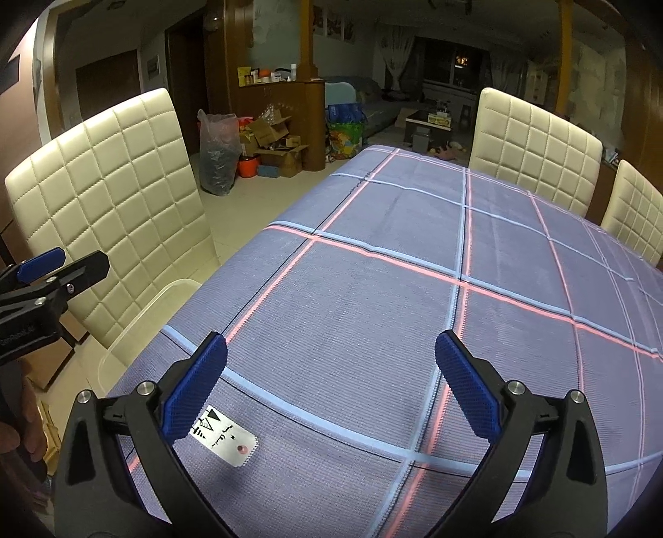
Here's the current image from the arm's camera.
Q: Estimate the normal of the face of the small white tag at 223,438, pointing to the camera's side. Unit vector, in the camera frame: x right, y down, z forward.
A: [0.01, -0.73, -0.69]
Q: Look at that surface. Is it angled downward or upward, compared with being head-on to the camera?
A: upward
